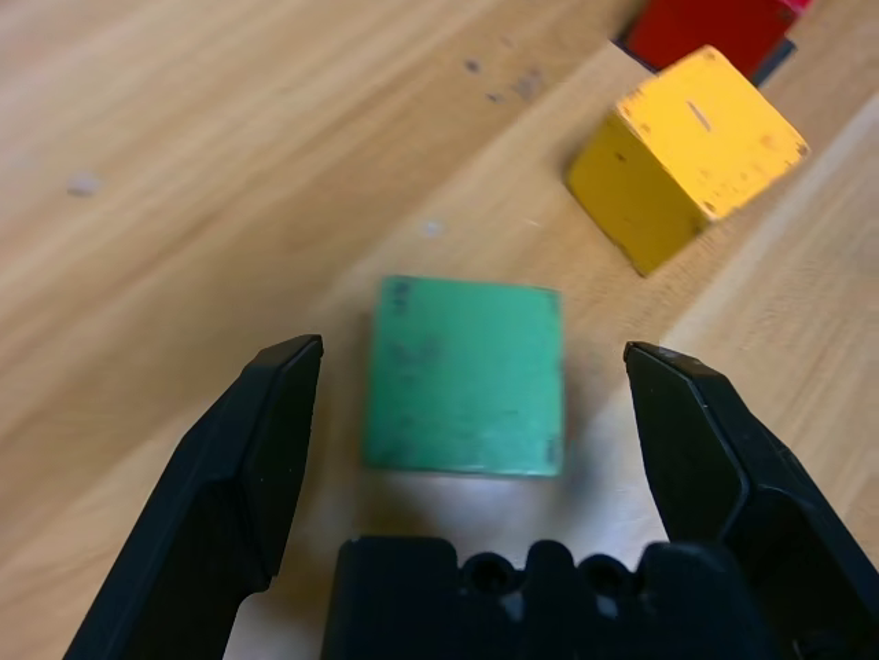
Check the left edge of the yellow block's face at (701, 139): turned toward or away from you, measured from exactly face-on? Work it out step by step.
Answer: Normal (right, down, forward): x=0.09, y=-0.28, z=-0.95
Result: toward
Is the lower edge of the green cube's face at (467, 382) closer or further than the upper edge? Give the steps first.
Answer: Normal (right, down, forward): x=0.07, y=-0.30, z=-0.95
Result: closer
